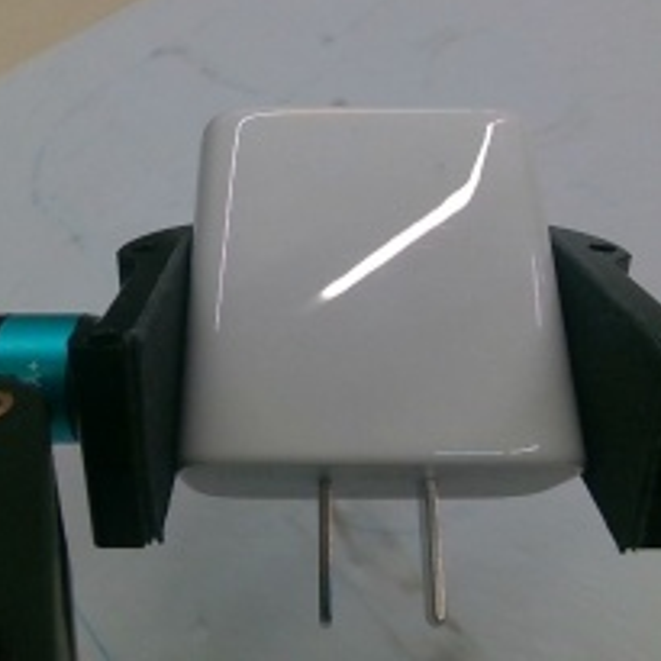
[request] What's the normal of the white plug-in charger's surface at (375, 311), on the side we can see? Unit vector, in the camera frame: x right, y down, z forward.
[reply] x=0.02, y=-0.30, z=-0.95
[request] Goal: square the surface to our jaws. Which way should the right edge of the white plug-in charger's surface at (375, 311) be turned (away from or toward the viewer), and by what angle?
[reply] turn it away from the viewer by 1°
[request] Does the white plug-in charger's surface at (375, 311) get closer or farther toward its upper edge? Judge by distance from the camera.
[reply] farther
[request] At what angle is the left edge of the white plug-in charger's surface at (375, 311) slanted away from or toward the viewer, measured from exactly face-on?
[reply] toward by 5°
